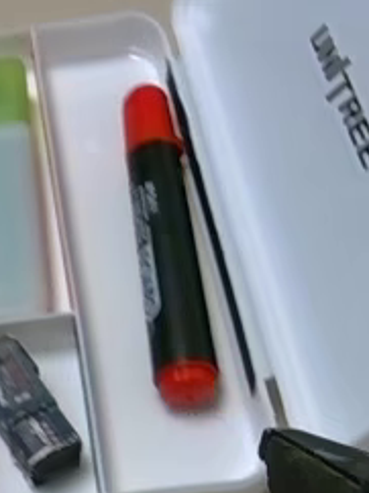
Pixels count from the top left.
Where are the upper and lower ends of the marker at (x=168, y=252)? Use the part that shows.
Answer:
(x=142, y=86) and (x=191, y=410)
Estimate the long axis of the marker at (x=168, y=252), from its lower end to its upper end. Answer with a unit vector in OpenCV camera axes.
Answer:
[-0.14, -0.75, 0.64]
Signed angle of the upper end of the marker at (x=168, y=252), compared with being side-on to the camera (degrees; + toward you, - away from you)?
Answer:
-41
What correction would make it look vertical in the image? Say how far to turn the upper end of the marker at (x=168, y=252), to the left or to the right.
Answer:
Turn it 9° right.
